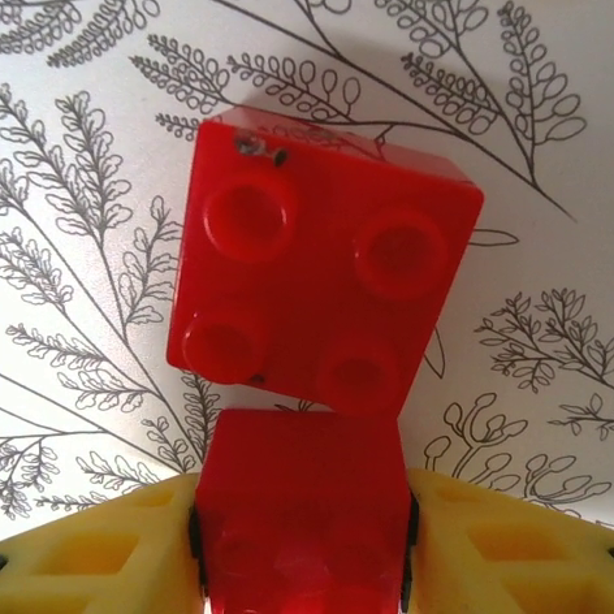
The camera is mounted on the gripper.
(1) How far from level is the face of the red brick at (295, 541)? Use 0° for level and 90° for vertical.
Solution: 5 degrees.
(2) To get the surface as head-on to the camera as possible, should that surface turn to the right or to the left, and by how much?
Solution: Turn it right by 5 degrees.
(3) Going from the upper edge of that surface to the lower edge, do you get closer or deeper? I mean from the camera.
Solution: Deeper.
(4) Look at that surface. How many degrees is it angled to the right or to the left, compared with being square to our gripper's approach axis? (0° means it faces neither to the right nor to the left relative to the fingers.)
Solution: Left by 3 degrees.
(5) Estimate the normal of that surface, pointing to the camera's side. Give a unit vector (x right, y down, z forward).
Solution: [-0.04, 0.36, -0.93]
